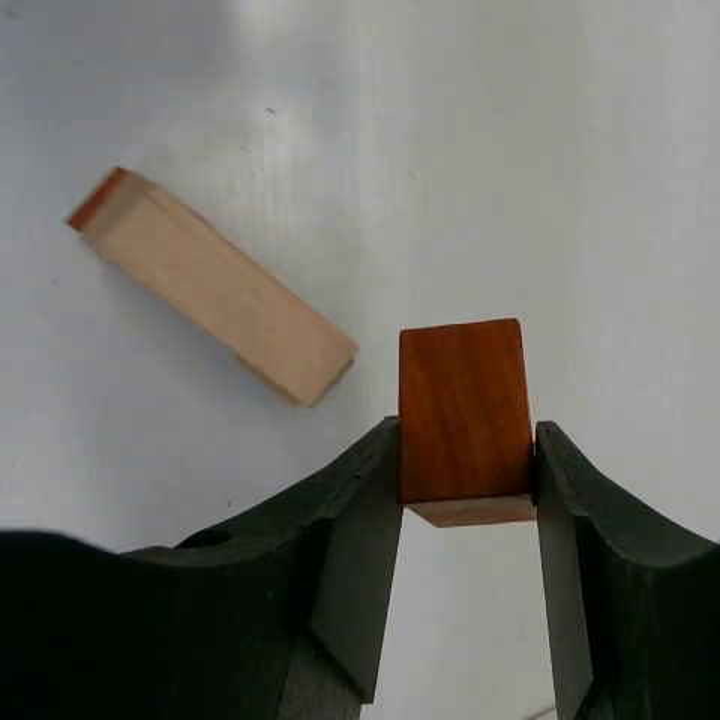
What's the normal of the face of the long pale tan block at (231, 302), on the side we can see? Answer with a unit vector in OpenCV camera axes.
(0.20, 0.15, -0.97)

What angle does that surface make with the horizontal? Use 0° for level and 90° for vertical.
1 degree.

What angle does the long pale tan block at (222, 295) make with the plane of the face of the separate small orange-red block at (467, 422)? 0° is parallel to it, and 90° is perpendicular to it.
34 degrees.

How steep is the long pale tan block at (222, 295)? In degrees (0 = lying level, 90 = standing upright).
0 degrees.

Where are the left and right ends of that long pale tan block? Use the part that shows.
(94, 188) and (330, 386)

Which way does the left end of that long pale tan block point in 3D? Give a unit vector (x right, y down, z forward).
(-0.72, -0.65, -0.25)

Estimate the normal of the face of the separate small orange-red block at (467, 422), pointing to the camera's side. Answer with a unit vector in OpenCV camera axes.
(-0.23, -0.26, -0.94)

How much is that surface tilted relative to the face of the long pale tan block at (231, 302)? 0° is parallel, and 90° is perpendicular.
34 degrees.

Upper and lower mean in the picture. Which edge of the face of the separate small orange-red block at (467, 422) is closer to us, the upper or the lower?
The lower edge.

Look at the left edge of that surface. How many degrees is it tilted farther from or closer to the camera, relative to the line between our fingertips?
0 degrees.

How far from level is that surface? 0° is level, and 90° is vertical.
35 degrees.

